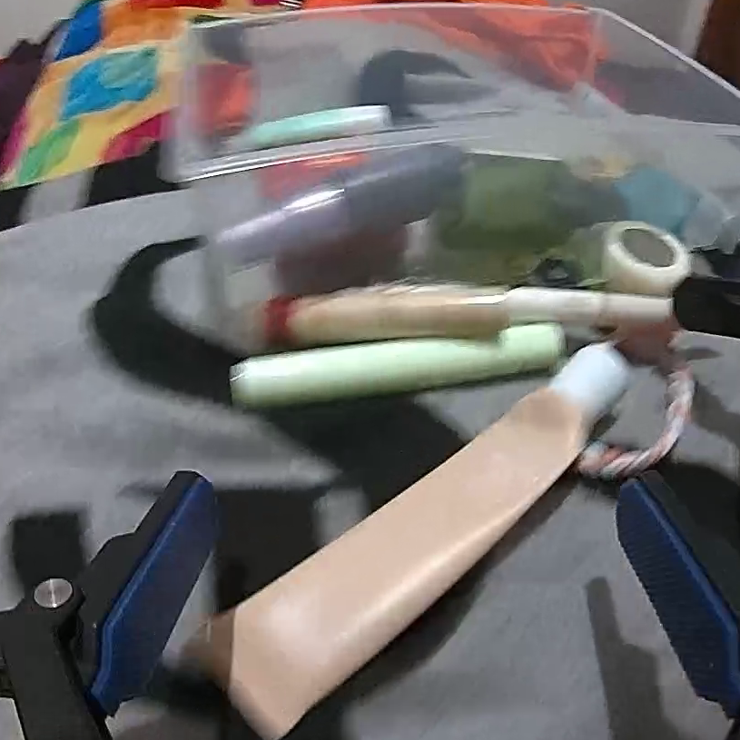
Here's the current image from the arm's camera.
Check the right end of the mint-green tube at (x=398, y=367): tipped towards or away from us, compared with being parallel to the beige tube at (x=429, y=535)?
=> towards
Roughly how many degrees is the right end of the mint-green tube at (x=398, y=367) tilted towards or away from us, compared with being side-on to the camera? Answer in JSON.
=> {"direction": "away", "degrees": 8}
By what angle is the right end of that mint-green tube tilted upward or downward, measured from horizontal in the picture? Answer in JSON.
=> {"direction": "up", "degrees": 7}
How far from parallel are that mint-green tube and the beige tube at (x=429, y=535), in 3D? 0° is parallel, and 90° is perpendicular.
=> 31 degrees
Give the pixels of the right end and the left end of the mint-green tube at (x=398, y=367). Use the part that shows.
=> (x=565, y=346) and (x=231, y=387)
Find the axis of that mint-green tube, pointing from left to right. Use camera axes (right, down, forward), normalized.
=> x=0.99, y=-0.12, z=0.08
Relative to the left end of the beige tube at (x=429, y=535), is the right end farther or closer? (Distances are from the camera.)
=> farther
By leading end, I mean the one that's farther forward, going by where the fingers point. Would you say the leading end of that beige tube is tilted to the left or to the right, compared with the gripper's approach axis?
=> right
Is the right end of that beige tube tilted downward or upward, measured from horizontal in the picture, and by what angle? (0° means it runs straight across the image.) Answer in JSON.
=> {"direction": "up", "degrees": 40}
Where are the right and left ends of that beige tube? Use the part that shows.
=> (x=622, y=357) and (x=222, y=691)
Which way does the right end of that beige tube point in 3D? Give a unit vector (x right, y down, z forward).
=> x=0.77, y=-0.51, z=0.38
